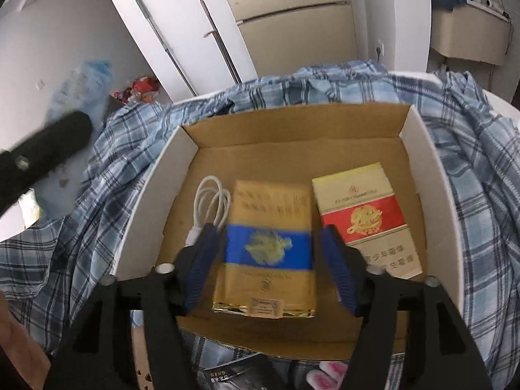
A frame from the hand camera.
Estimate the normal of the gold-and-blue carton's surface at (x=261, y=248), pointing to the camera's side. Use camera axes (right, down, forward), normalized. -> (0.00, -0.46, -0.89)
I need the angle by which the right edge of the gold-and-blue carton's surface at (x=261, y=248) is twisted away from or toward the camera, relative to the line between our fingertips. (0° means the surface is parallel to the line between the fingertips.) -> 2° away from the camera
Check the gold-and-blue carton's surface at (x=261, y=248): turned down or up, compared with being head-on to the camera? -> up
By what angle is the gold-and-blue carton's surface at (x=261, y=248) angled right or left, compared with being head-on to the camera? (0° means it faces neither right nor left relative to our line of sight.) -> 0°
